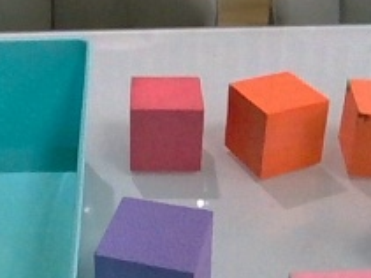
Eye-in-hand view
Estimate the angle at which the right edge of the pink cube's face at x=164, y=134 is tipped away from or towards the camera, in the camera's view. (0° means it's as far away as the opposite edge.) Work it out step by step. Normal (right, down, forward): (0.06, 0.53, -0.85)
Result: Away by 3°
